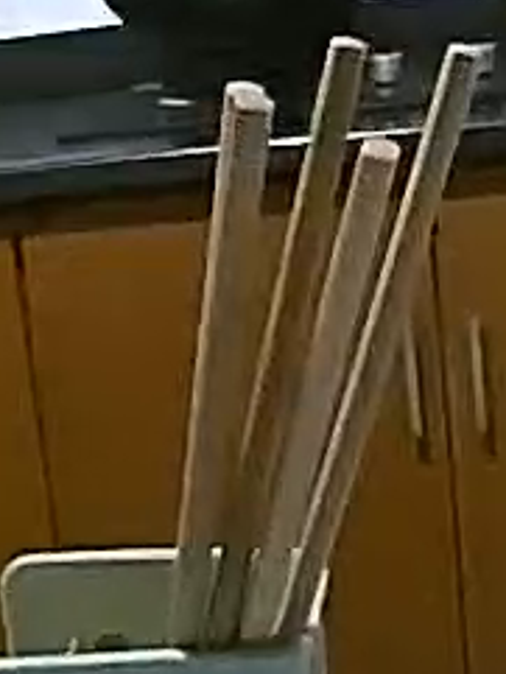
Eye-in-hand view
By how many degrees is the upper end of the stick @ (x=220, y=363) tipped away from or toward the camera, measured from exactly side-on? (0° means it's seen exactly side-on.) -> Toward the camera by 28°
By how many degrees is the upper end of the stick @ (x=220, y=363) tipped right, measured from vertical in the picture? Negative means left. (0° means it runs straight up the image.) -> 7
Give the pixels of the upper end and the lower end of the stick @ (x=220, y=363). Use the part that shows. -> (x=253, y=82) and (x=188, y=644)
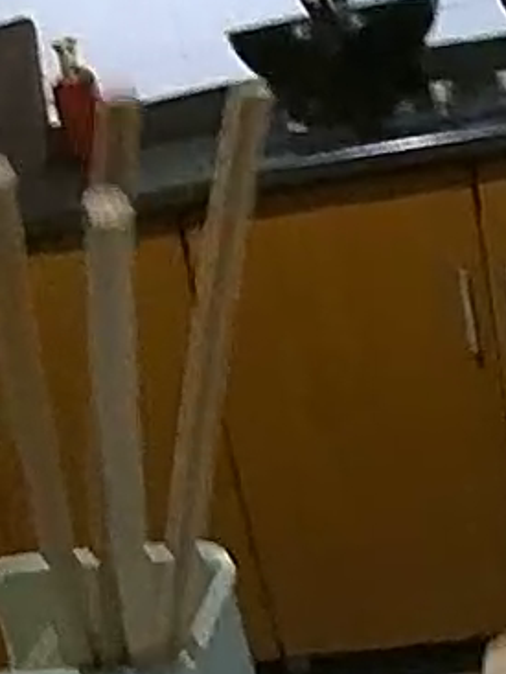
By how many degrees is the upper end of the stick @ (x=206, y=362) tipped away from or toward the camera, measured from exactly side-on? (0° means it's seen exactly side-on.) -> Toward the camera by 24°
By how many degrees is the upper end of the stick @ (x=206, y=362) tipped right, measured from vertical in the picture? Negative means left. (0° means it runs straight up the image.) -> 8
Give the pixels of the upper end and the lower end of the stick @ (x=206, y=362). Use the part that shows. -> (x=252, y=82) and (x=175, y=645)
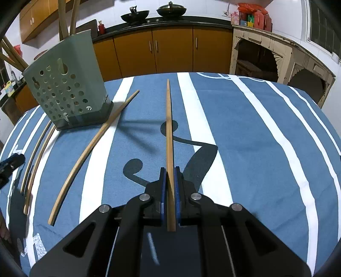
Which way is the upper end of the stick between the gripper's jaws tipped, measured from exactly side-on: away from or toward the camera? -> Away from the camera
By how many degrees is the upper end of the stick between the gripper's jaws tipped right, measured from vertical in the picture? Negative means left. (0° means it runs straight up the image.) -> -1
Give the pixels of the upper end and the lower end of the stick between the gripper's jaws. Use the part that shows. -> (x=168, y=79) and (x=171, y=231)
